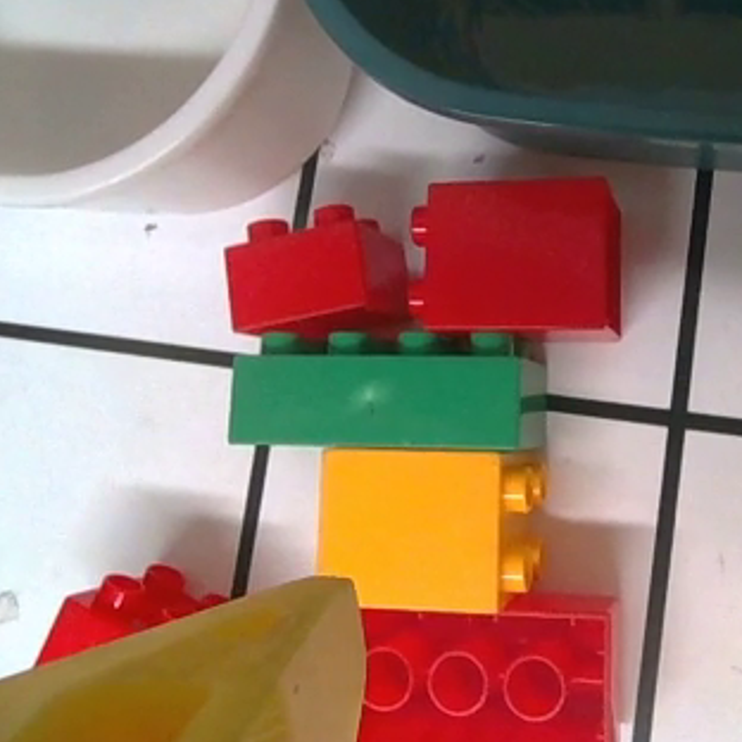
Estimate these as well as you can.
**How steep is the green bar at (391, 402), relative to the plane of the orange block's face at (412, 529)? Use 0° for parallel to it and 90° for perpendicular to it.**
0 deg

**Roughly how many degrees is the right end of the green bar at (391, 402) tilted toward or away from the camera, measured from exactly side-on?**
toward the camera by 20 deg

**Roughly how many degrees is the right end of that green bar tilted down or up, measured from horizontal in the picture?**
down by 1 deg

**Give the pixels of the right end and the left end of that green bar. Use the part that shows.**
(545, 404) and (230, 399)

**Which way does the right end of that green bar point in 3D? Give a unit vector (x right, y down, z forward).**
x=0.93, y=0.02, z=-0.36

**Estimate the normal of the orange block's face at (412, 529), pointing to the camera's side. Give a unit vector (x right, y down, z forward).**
x=-0.35, y=-0.05, z=-0.93

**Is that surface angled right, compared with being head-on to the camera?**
no

